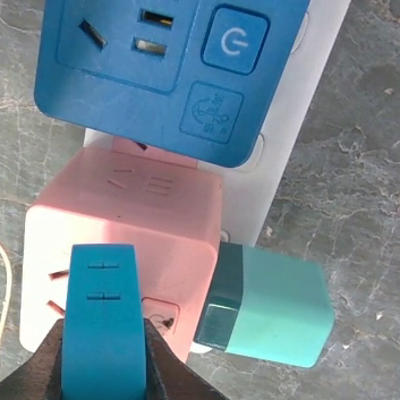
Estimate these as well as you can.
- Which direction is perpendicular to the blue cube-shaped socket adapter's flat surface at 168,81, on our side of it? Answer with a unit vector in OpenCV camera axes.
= [-0.05, 0.38, -0.92]
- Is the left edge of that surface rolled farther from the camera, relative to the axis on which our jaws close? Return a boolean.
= True
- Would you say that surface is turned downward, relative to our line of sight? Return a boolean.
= True
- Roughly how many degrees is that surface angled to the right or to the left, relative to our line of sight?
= Left by 6°.
